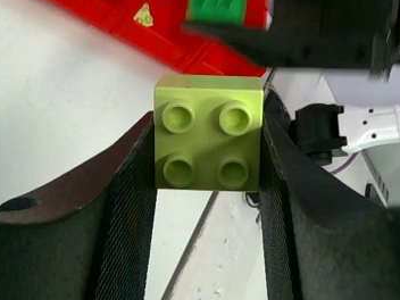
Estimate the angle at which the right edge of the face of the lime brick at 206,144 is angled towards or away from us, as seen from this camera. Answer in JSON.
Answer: {"direction": "towards", "degrees": 5}
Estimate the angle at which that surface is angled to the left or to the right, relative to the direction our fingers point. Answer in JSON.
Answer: {"direction": "left", "degrees": 2}
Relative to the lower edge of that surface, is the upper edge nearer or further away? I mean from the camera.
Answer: Nearer
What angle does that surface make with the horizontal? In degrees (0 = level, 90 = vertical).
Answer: 61°
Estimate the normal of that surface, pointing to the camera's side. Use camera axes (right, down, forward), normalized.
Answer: x=-0.09, y=0.36, z=-0.93
